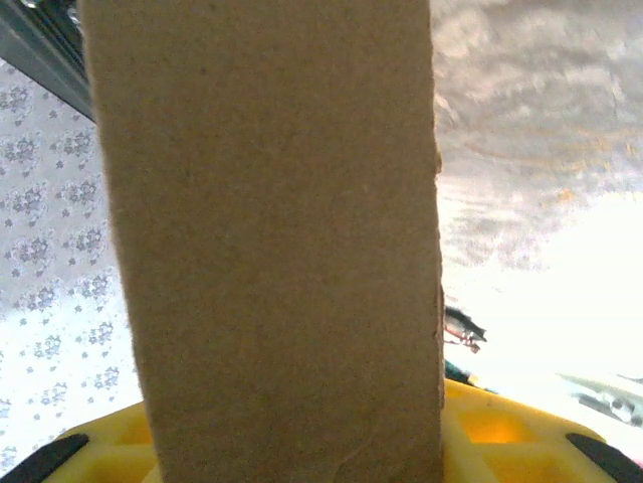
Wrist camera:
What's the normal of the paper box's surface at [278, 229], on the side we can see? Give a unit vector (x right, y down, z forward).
x=0.16, y=0.10, z=-0.98
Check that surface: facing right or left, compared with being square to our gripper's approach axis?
right
